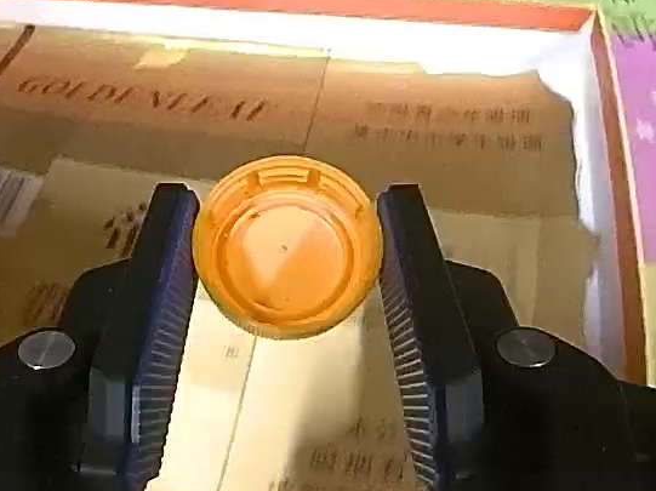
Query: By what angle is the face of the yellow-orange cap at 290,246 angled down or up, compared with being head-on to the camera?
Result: 12° up
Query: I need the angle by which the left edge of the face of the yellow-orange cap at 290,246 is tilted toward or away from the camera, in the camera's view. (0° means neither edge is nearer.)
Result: 5° away
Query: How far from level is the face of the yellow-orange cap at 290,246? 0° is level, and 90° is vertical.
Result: 23°
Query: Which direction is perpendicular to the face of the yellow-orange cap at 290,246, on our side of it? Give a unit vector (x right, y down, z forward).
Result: [-0.04, -0.20, -0.98]
